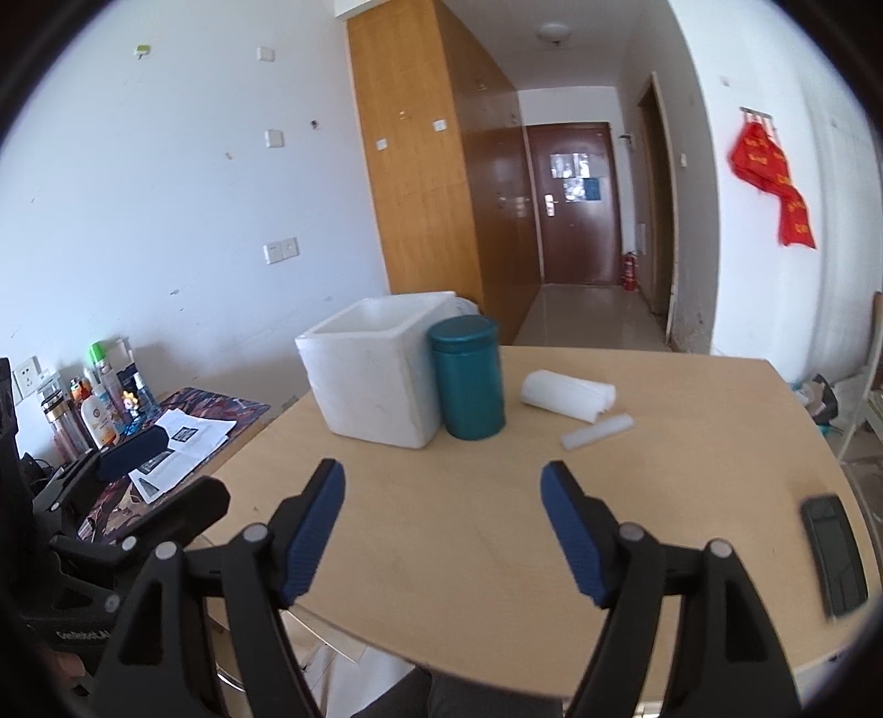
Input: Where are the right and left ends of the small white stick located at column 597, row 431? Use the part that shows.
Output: column 633, row 417 and column 561, row 444
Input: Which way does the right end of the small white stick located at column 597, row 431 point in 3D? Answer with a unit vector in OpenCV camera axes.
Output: [0.97, -0.24, 0.10]
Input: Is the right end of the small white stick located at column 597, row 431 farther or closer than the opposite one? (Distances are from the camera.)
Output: farther
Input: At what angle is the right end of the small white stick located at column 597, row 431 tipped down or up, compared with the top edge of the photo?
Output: 20 deg up
